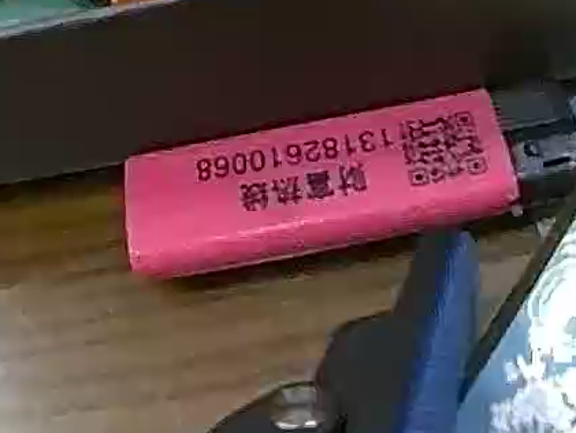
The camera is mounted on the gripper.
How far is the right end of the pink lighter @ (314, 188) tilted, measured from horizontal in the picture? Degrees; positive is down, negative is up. -14
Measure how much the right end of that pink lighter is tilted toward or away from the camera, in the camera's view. toward the camera by 2 degrees
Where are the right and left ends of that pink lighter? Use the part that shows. (508, 139) and (121, 234)
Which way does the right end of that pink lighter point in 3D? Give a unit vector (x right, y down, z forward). x=0.97, y=-0.25, z=-0.08
